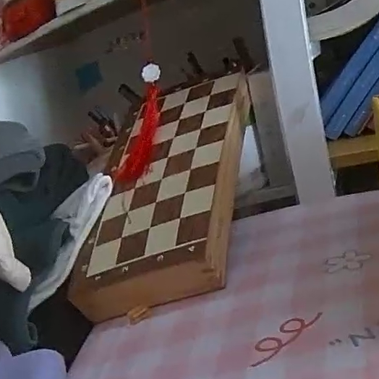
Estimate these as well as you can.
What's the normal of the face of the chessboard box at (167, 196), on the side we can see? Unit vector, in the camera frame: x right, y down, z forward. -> [-0.41, -0.69, -0.60]
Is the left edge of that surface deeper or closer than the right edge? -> deeper
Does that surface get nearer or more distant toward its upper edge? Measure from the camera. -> more distant
